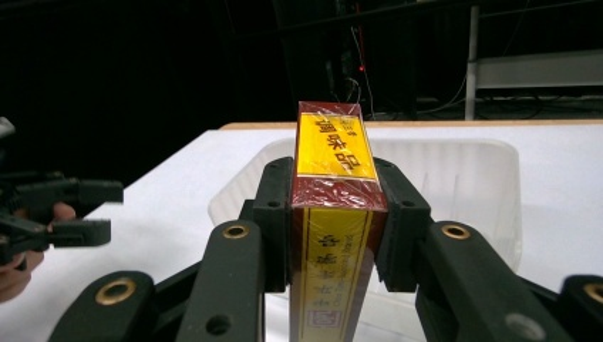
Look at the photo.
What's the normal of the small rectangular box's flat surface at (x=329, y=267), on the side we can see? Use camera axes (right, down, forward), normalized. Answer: [0.02, 0.54, -0.84]
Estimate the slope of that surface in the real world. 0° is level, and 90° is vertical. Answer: 88 degrees
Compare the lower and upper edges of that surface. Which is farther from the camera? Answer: lower
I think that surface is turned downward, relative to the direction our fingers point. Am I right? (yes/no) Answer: yes
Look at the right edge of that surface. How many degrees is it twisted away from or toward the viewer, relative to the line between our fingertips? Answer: 1 degree away
